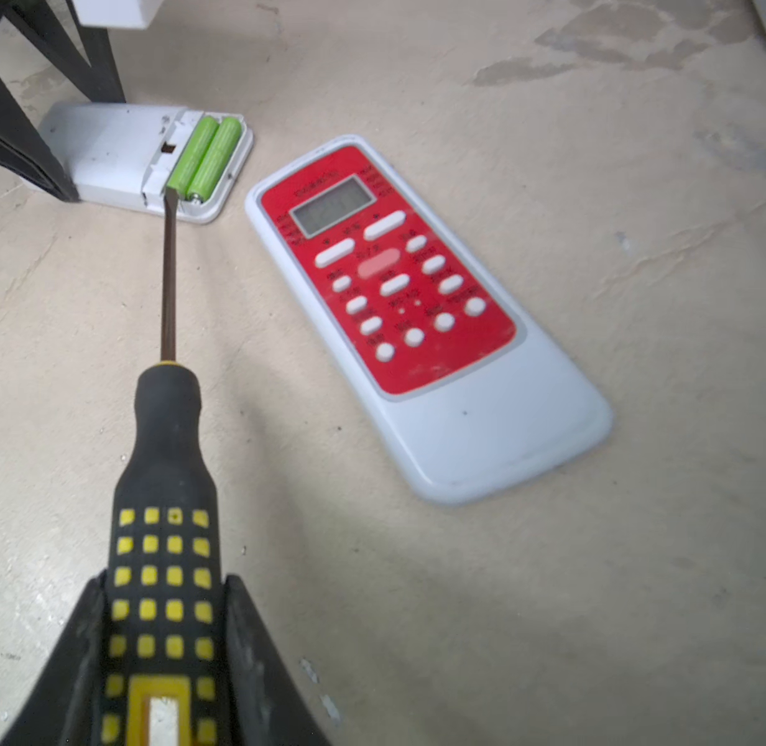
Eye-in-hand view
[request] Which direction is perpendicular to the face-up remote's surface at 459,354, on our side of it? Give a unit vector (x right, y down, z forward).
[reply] [0.11, -0.36, -0.93]
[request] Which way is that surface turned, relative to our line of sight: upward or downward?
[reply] upward
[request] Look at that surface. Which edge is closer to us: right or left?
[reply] the left edge
